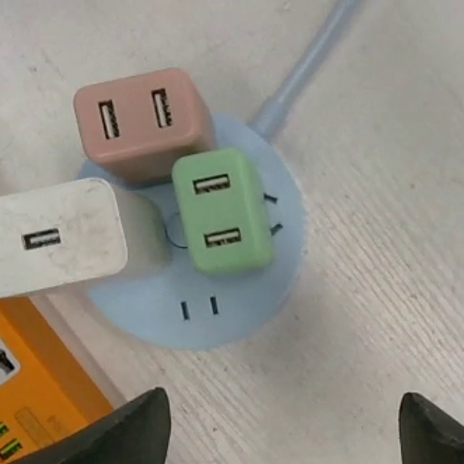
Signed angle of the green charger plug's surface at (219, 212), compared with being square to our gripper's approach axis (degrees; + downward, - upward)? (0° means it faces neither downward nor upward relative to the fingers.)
-43
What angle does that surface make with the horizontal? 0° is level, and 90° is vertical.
1°
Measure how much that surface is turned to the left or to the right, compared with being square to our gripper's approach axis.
2° left
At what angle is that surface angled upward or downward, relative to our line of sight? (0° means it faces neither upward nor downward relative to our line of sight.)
6° up
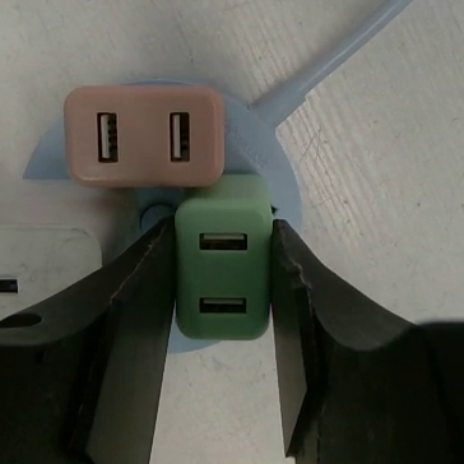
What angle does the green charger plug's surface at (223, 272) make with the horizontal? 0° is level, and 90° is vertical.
3°
